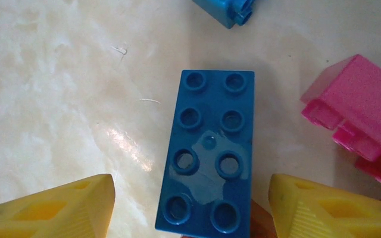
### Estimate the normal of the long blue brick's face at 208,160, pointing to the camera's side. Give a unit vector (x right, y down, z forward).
x=-0.13, y=-0.37, z=-0.92

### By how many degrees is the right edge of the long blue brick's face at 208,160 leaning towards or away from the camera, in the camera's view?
Towards by 4°

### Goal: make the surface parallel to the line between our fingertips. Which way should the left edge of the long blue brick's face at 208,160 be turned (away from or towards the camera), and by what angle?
Turn it towards the camera by 8°

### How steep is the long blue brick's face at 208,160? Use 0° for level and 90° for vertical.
25°

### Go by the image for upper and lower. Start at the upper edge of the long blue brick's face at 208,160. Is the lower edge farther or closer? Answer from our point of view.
Closer

